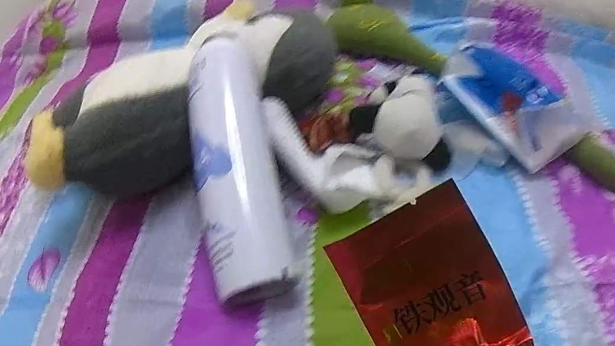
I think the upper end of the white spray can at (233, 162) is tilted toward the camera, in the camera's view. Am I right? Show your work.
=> Ends: upper (218, 24); lower (263, 299)
Axis, lower to upper (right, down, forward): (-0.24, -0.87, 0.42)
Result: No
